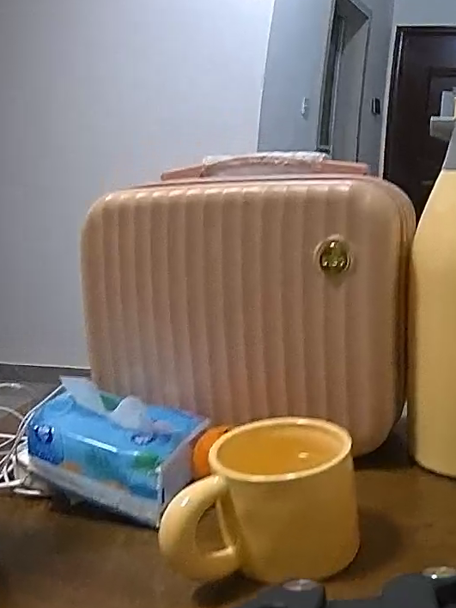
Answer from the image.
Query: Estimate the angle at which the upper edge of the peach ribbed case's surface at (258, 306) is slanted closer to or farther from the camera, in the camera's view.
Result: closer to the camera by 12°
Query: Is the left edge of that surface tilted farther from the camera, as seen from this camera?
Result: yes
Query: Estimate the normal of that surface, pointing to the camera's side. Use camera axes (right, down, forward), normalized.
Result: (-0.40, 0.19, -0.90)
